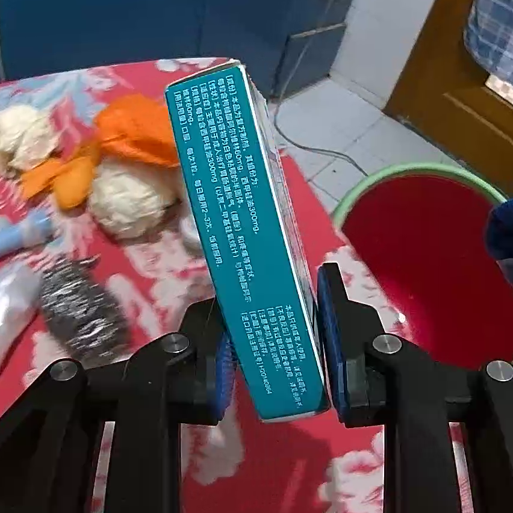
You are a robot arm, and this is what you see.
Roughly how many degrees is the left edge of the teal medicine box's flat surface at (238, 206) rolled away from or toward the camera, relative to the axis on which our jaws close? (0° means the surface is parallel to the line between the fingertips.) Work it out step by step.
Normal (right, down, forward): (-0.10, 0.23, -0.97)
Line between the fingertips: (1.00, 0.01, -0.06)
Result: Away from the camera by 2°.

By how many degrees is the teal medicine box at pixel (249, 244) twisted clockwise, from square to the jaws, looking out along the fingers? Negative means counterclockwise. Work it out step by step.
Ends: upper (203, 68); lower (304, 416)
Axis, lower to upper (right, down, forward): (-0.27, -0.94, -0.19)
Fingers: (0.06, -0.47, 0.88)
Result: -16

